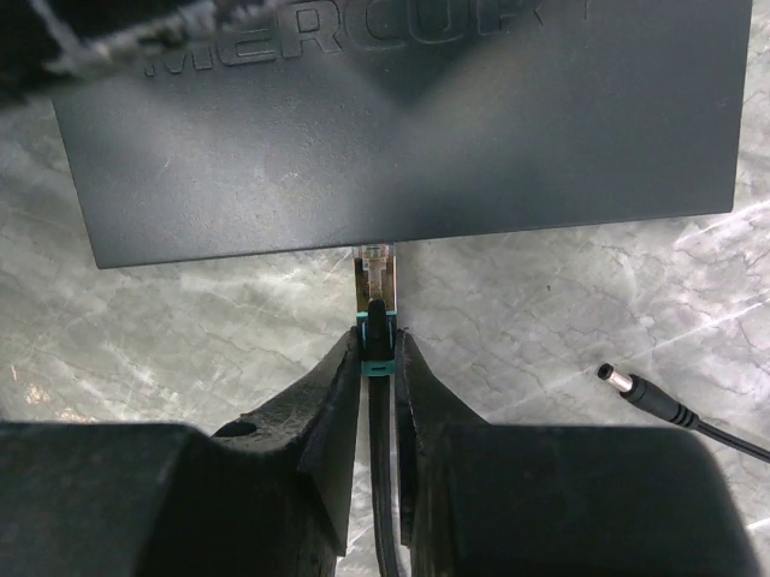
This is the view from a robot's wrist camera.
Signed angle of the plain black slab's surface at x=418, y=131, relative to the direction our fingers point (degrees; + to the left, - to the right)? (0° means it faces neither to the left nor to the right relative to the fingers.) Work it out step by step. Normal (right, down, forward): (-0.06, 0.29, -0.96)
Fingers: (0.02, -0.77, 0.64)
Result: 2
